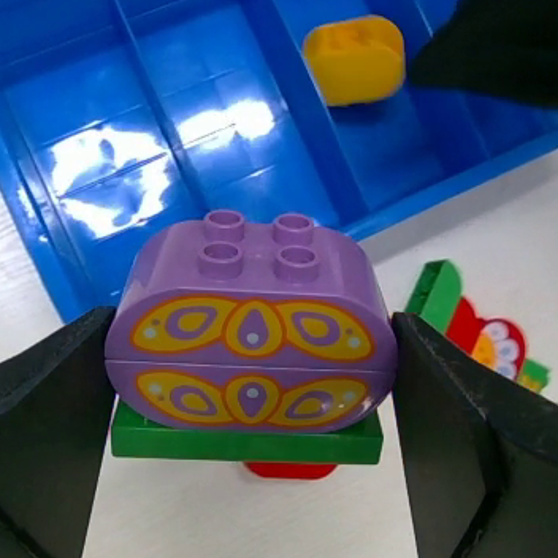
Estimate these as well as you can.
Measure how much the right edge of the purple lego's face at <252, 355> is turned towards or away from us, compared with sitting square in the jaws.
2 deg away
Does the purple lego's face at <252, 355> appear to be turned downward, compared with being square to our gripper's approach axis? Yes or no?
no
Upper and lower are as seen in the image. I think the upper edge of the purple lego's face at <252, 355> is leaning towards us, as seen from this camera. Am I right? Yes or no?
yes
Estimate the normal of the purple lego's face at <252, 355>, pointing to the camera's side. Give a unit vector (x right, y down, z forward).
[0.02, 0.48, -0.88]
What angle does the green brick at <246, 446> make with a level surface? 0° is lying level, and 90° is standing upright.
6 deg
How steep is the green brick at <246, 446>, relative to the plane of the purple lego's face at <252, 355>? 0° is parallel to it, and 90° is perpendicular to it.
1 deg
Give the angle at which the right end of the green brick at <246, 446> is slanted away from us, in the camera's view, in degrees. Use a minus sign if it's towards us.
2
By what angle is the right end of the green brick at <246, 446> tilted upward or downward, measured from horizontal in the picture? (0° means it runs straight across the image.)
2 deg down
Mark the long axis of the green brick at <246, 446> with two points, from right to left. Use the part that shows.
<381, 451> and <110, 441>
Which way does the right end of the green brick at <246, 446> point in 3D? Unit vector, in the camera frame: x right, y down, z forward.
[1.00, 0.06, 0.08]
